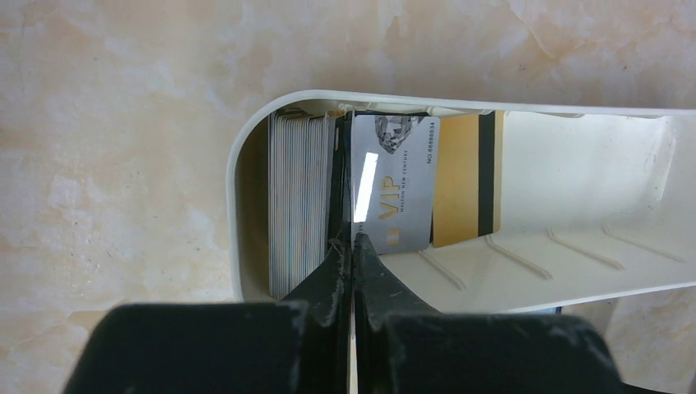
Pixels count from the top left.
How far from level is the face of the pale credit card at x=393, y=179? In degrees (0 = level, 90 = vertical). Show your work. Normal (right, down, forward): [0.34, 0.31, -0.89]
Up: [0.25, 0.26, -0.93]
Result: 7 degrees
